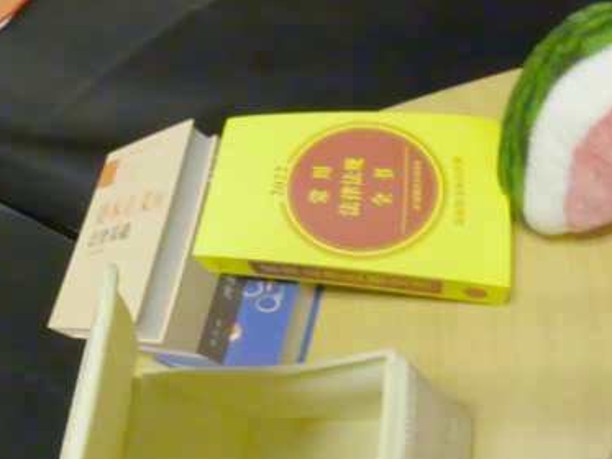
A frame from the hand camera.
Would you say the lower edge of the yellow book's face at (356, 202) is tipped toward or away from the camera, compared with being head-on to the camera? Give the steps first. Normal (right, down, forward): [-0.24, -0.47, -0.85]
Result: Toward the camera
